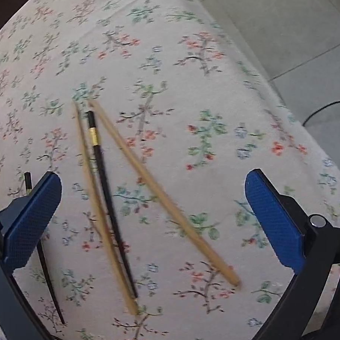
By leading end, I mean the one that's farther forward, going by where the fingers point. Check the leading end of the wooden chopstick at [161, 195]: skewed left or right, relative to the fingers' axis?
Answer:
left
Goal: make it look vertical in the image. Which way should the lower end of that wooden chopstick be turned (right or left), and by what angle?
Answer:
turn it 38° left
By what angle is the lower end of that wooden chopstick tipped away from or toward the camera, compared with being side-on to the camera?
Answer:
16° toward the camera
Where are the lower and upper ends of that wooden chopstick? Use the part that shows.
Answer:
[238, 285] and [89, 98]
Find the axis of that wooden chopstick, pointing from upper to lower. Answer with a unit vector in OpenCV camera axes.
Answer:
x=0.61, y=0.74, z=-0.28
